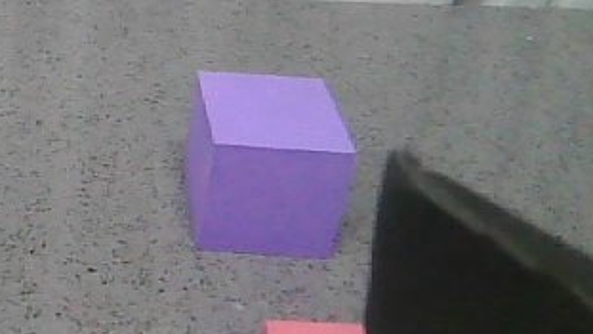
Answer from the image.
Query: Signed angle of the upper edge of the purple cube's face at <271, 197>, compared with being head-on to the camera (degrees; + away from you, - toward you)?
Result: -39
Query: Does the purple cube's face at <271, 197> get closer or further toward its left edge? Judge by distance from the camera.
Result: Closer.
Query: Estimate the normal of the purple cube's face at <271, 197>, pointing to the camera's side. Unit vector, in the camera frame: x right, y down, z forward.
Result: x=0.16, y=0.59, z=-0.79
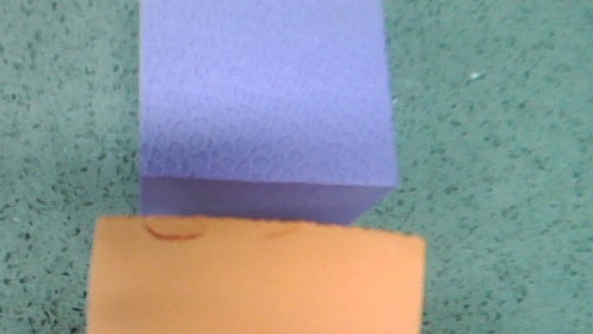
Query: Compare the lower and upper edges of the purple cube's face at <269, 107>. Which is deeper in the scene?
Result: Upper.
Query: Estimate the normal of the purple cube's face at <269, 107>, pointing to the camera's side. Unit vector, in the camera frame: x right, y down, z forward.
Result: x=0.24, y=-0.39, z=-0.89
